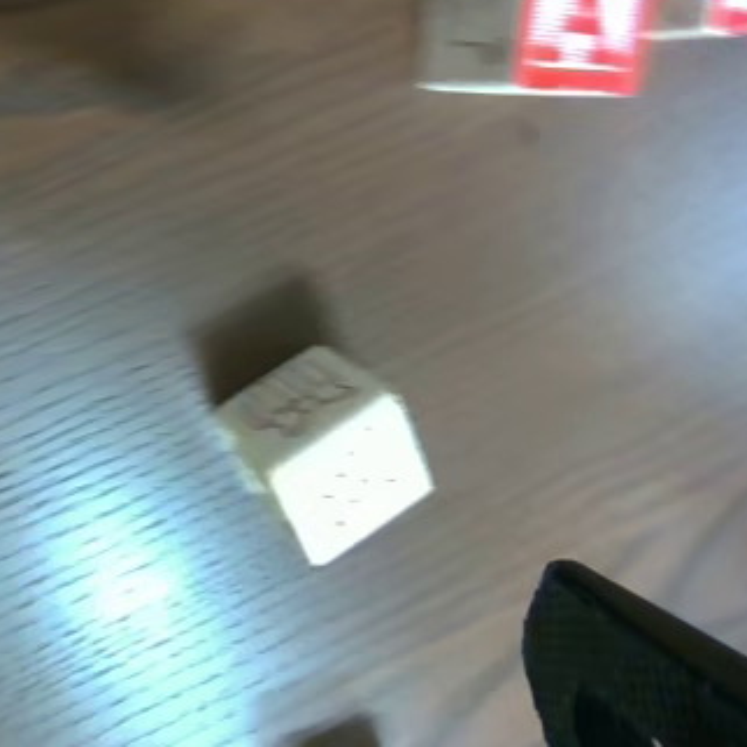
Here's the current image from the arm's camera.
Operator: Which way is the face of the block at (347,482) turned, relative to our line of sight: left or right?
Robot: Right
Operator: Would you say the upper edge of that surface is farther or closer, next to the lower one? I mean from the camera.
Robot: Closer
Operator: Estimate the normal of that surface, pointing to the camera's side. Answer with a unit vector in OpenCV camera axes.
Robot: (0.56, 0.32, -0.76)
